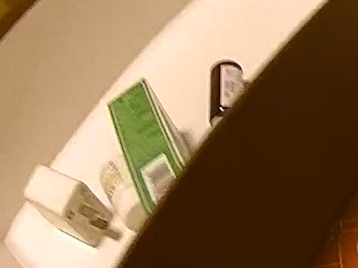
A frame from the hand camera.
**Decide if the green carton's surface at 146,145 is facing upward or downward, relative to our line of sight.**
Up

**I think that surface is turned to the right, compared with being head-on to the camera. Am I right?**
No

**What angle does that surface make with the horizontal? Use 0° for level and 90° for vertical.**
1 degree

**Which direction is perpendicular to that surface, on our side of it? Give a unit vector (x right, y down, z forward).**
x=-0.45, y=-0.60, z=-0.66

